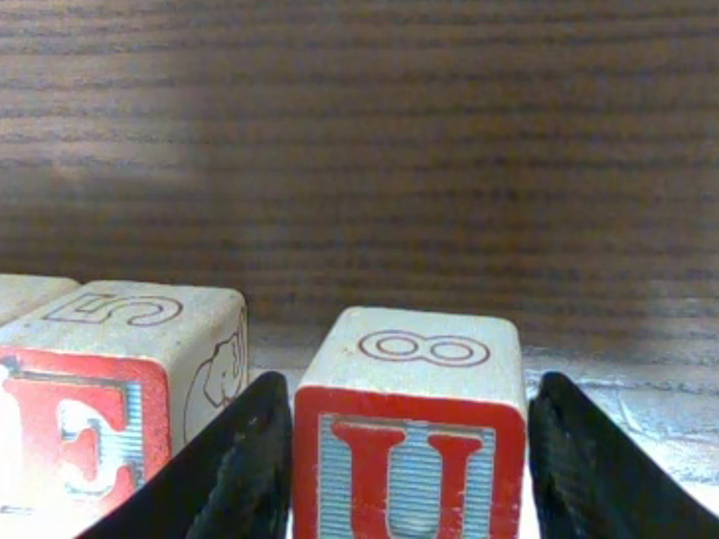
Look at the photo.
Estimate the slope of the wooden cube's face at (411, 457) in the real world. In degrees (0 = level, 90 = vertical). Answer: 6 deg.
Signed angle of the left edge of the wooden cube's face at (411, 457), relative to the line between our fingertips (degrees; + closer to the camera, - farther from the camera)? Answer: -6
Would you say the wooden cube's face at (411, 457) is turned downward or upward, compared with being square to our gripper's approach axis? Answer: Up.
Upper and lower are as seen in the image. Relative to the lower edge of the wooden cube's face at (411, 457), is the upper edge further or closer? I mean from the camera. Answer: Closer.
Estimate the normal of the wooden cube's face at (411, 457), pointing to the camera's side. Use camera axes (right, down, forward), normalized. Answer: (-0.17, 0.18, -0.97)
